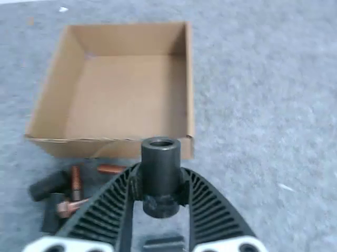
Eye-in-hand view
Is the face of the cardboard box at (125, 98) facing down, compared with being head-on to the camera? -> no
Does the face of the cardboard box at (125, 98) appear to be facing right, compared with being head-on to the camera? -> no
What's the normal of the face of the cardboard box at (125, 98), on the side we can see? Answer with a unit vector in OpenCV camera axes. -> (-0.07, -0.49, -0.87)
